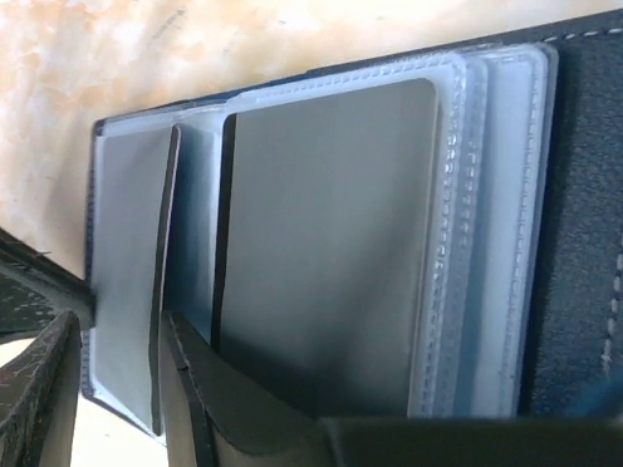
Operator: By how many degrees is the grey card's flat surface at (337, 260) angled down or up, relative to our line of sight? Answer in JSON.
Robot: {"direction": "up", "degrees": 2}
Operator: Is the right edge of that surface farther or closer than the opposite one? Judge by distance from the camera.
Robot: Closer.
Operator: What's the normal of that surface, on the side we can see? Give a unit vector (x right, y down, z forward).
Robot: x=-0.63, y=-0.07, z=-0.77
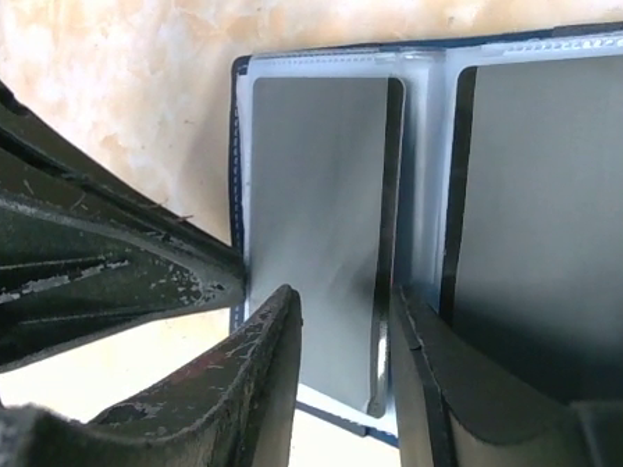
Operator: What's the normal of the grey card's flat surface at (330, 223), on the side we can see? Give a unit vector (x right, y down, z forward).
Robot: x=-0.73, y=0.11, z=-0.68
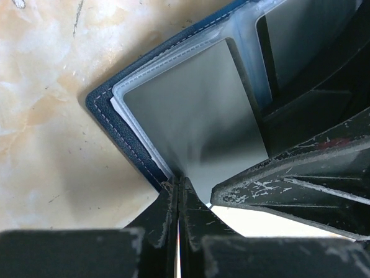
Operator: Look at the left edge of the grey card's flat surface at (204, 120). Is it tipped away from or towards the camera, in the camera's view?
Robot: Towards.
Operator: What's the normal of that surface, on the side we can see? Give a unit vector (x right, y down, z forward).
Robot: x=0.25, y=0.39, z=-0.89
